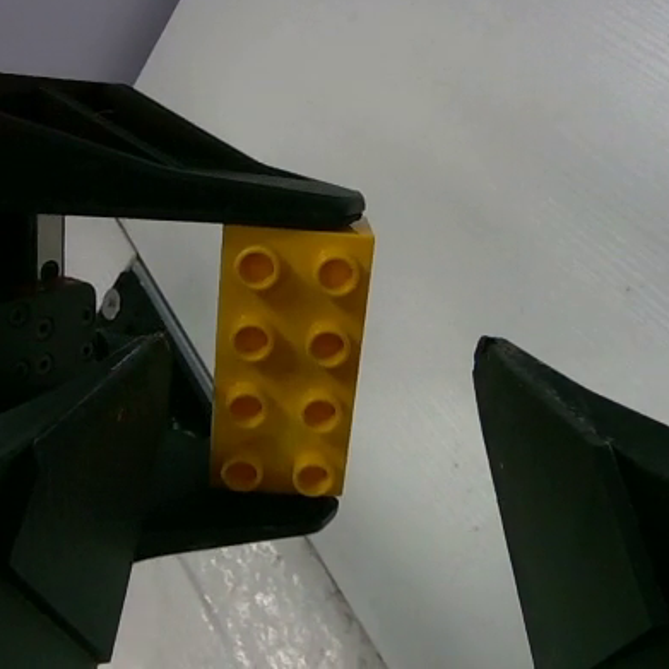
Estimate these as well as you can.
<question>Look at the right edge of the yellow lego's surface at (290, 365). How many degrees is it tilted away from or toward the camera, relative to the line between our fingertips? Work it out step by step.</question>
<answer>Normal (right, down, forward): x=0.04, y=0.36, z=-0.93
Line between the fingertips: x=1.00, y=-0.01, z=0.00
Result: 2 deg away.</answer>
